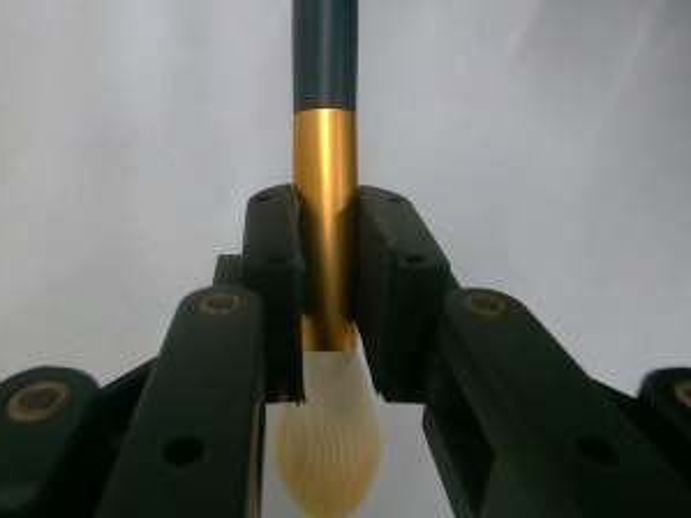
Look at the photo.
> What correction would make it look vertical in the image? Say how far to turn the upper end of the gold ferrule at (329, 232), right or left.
0 degrees
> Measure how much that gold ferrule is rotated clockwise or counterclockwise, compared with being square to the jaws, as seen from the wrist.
0 degrees
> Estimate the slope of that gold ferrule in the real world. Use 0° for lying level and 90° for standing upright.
5 degrees
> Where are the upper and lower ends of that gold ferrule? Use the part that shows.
(329, 109) and (329, 350)
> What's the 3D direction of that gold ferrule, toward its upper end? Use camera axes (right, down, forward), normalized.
(0.00, -1.00, -0.02)
